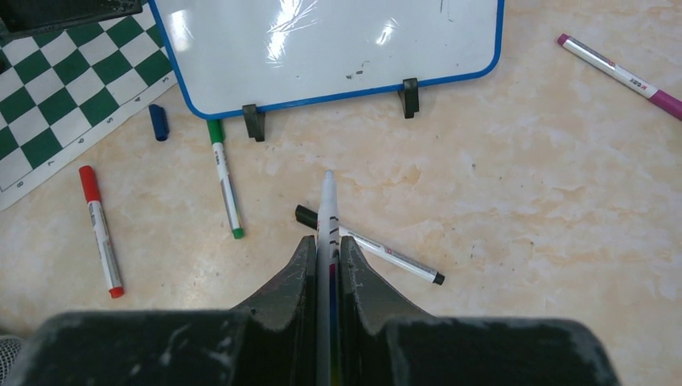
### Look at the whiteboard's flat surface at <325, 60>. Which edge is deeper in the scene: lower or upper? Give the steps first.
Normal (right, down, forward): x=0.03, y=0.49, z=-0.87
Result: lower

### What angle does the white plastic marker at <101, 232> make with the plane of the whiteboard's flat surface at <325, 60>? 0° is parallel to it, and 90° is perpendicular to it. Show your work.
Ends: upper <84, 166>; lower <117, 297>
Axis, lower to upper (right, down, forward): x=-0.44, y=-0.84, z=0.32
Other normal: x=0.03, y=0.49, z=-0.87
Result: 45°

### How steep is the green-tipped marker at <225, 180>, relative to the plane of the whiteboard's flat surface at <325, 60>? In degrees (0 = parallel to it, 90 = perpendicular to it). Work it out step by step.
Ends: lower <238, 238>; upper <212, 120>
Axis, upper to lower (right, down, forward): x=0.30, y=0.89, z=-0.33
Other normal: x=0.03, y=0.49, z=-0.87
Result: 47°

